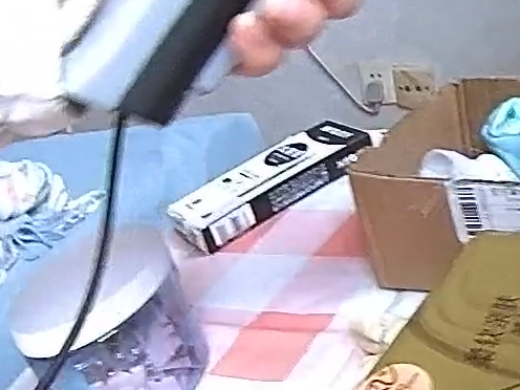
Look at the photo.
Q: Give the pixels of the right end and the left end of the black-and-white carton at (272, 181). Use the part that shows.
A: (368, 128) and (178, 239)
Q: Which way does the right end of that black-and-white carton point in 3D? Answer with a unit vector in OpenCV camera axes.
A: x=0.83, y=-0.44, z=0.34
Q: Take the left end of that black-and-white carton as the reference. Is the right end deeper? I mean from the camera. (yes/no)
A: Yes
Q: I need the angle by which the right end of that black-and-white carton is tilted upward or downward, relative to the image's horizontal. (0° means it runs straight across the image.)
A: 30° upward
